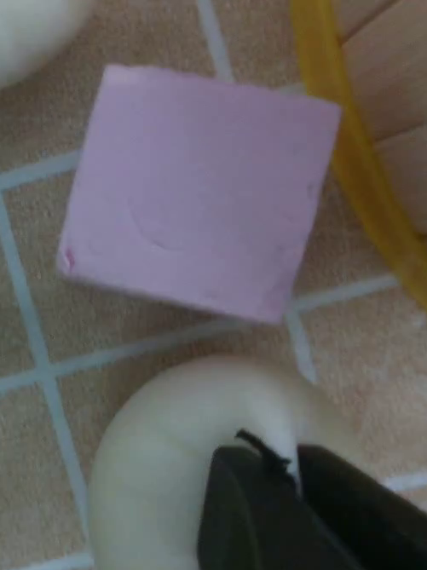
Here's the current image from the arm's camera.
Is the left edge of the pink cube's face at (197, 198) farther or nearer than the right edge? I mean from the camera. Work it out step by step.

Normal (right, down, forward): x=0.20, y=0.02, z=-0.98
Result: Nearer

